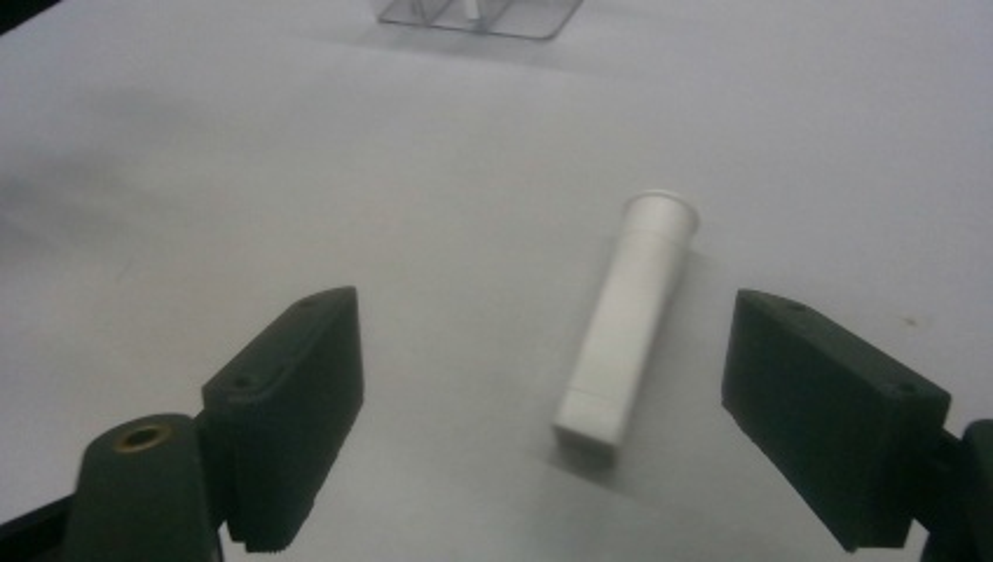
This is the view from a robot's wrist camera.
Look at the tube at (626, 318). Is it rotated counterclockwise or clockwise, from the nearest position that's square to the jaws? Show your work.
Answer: Ends: upper (669, 193); lower (583, 440)
Axis, lower to upper (right, down, forward): (0.40, -0.80, 0.45)
Fingers: (-0.01, -0.29, 0.96)
Result: clockwise
